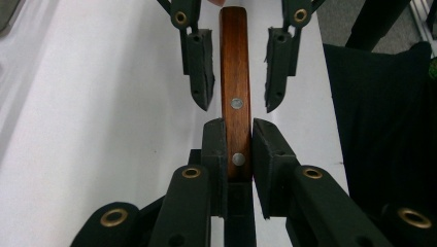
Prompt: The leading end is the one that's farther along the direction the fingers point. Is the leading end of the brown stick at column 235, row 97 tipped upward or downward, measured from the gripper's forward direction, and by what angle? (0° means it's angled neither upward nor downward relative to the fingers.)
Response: Up by 62 degrees

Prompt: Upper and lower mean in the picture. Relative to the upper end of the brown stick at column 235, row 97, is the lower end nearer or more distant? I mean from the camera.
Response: Nearer

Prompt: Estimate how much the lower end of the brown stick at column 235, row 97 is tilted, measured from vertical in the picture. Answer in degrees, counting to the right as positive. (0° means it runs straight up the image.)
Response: 3

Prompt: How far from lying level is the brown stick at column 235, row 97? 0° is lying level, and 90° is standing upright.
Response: 9 degrees

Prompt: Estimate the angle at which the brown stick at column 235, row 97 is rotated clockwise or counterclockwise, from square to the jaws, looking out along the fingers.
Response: CCW by 2 degrees

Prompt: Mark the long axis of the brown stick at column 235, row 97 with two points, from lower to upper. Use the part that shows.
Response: column 239, row 181 and column 230, row 7

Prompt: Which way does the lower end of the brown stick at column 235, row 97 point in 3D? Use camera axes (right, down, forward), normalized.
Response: x=0.04, y=0.98, z=-0.18

